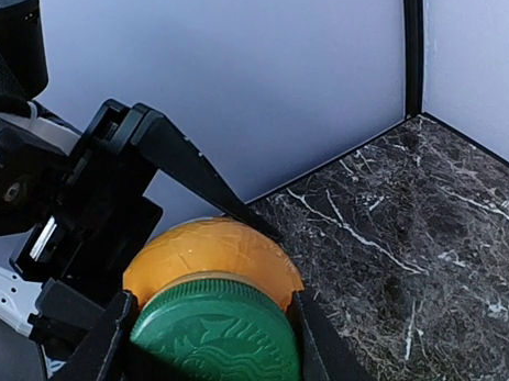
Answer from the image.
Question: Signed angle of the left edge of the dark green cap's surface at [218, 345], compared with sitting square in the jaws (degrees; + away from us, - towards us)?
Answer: -1

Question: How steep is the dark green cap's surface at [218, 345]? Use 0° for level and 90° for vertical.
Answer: 51°

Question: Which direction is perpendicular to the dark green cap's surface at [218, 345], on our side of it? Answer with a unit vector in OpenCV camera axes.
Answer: (0.13, 0.03, -0.99)

